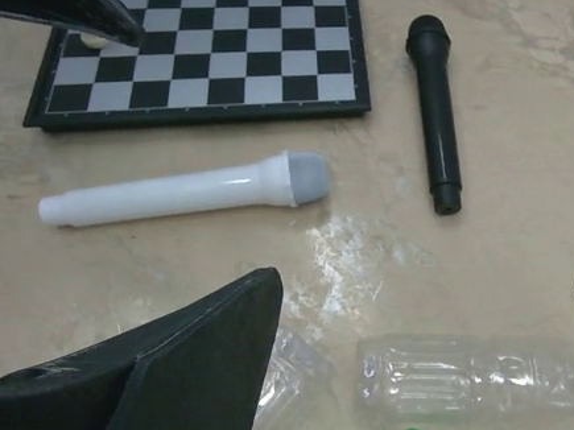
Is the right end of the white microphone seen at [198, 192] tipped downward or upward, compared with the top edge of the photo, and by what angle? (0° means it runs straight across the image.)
8° up
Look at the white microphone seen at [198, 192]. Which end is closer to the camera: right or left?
right
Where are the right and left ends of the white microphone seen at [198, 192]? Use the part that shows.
[329, 175] and [39, 213]
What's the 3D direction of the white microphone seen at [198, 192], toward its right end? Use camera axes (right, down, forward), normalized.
(0.98, -0.14, -0.17)
